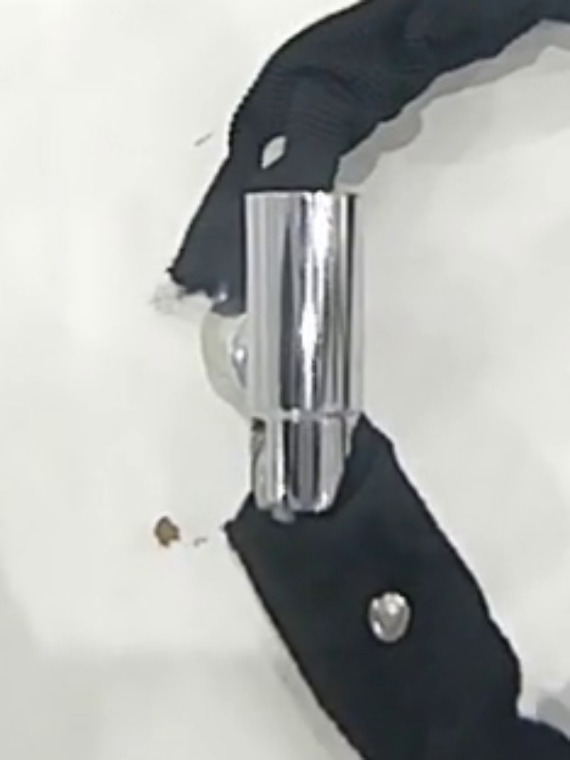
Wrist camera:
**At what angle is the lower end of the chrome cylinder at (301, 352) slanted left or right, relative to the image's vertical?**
left by 2°

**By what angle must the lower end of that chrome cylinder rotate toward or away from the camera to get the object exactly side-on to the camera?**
turn it toward the camera by 3°

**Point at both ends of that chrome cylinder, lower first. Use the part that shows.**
(296, 517) and (306, 190)

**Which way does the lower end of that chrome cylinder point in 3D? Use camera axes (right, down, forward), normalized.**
[-0.03, 1.00, 0.07]

